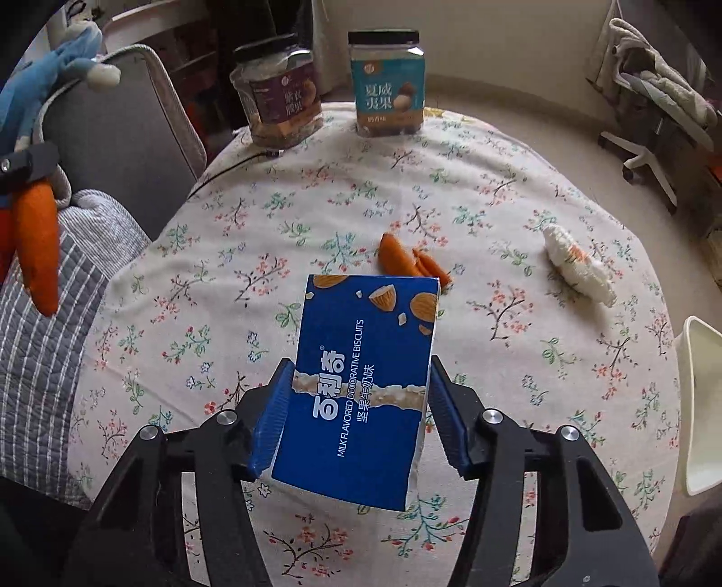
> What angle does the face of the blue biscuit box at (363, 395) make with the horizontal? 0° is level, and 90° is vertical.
16°
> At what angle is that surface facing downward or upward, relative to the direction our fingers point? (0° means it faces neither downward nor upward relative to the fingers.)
upward by 34°
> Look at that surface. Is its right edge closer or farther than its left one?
closer
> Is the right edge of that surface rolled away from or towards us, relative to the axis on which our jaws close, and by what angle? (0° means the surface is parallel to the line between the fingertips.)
towards us by 16°
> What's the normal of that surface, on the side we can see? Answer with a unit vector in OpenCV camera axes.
[-0.27, -0.32, -0.91]
